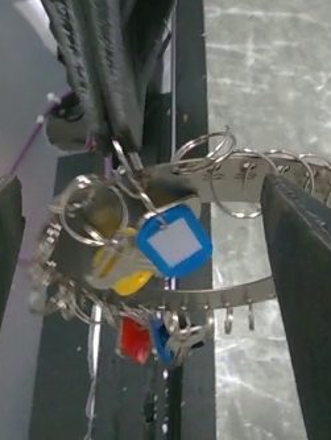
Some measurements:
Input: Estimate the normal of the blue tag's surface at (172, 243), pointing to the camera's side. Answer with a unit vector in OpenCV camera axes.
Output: x=0.19, y=0.46, z=-0.87
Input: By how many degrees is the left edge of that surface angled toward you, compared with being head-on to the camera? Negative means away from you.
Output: 13
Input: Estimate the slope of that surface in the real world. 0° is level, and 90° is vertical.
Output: 58°
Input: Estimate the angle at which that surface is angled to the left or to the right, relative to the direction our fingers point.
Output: Right by 13°
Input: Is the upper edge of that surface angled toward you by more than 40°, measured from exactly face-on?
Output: No
